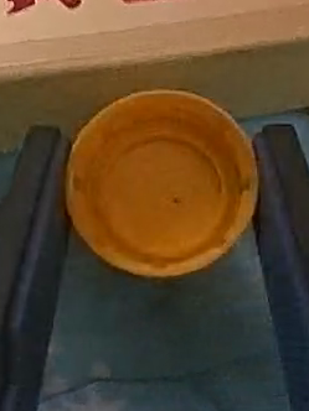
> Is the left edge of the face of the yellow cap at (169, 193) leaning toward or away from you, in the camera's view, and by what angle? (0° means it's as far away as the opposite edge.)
8° toward.
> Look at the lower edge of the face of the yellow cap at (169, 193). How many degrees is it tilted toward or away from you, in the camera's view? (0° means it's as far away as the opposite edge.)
5° toward.
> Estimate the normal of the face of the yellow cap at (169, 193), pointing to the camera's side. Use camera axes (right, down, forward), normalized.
[0.11, -0.07, -0.99]
